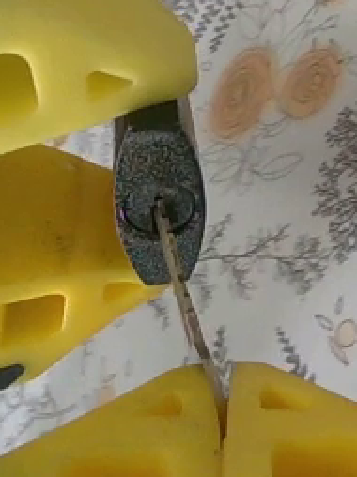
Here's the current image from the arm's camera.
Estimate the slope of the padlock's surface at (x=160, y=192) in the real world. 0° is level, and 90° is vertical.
86°
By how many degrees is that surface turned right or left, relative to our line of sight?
7° right
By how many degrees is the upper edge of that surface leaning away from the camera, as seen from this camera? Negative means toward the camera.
-39
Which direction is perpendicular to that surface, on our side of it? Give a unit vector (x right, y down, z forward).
x=0.12, y=0.67, z=-0.73
